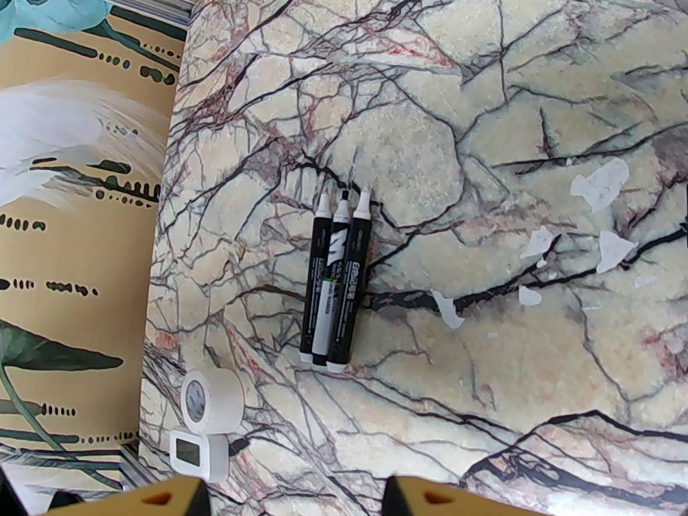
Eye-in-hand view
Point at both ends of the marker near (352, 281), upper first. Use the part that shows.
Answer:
(366, 189) and (338, 372)
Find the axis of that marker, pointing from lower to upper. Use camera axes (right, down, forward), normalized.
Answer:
[0.15, -0.99, 0.00]
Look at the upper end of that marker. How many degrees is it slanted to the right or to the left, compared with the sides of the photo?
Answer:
right by 9°
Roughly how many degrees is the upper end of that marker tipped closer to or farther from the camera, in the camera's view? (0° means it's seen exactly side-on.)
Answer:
closer by 2°
